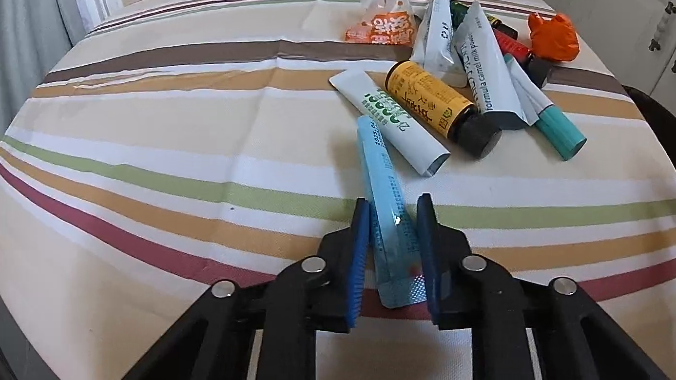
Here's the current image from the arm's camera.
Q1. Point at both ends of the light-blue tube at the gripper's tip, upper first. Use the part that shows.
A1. x=369, y=114 and x=406, y=305

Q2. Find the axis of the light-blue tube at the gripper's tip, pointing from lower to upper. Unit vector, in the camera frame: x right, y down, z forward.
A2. (-0.09, -0.88, 0.47)

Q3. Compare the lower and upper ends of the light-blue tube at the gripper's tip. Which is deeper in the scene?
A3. upper

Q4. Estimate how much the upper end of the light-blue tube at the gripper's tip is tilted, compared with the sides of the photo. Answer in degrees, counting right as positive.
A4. -11

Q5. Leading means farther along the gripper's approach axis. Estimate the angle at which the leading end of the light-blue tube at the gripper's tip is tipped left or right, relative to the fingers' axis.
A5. left by 13°

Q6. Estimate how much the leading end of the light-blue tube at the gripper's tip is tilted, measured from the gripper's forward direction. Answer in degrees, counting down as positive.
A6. -37

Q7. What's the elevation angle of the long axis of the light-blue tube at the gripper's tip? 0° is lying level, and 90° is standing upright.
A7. 5°

